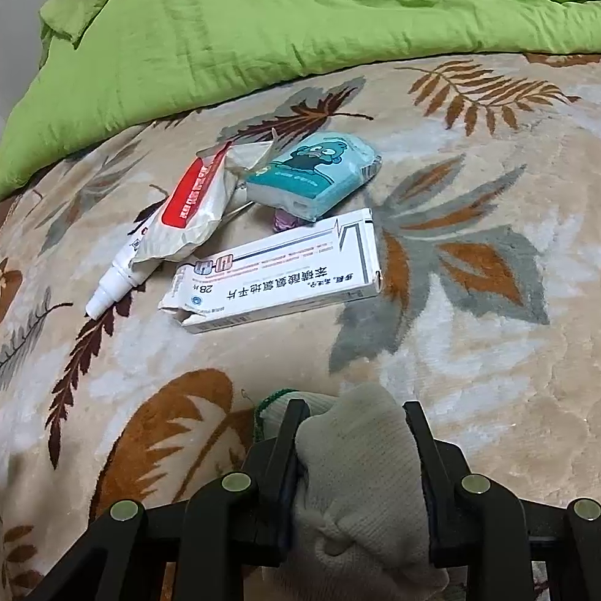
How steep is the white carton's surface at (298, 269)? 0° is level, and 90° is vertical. 4°
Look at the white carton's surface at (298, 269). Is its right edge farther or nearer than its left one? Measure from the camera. nearer
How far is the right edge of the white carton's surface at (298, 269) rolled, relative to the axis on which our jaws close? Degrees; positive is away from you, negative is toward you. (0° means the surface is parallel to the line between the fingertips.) -14
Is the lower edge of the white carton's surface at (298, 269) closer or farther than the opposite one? closer
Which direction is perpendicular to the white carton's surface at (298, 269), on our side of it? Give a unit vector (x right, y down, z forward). (-0.35, -0.48, -0.80)
